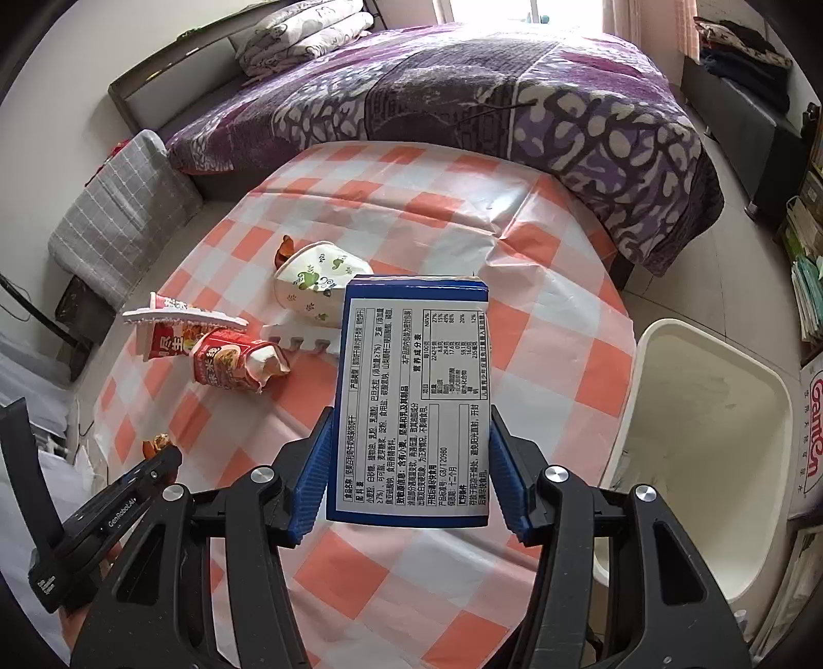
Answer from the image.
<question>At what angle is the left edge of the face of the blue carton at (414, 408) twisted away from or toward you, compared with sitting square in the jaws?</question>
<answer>Away from me by 3 degrees</answer>
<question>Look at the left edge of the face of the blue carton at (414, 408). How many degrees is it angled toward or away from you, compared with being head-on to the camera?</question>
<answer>Away from me by 2 degrees</answer>
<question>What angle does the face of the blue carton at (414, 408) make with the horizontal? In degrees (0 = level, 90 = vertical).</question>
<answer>14 degrees</answer>
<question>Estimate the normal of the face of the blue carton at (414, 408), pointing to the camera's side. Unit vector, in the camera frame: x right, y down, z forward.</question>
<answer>[-0.05, -0.32, -0.94]</answer>
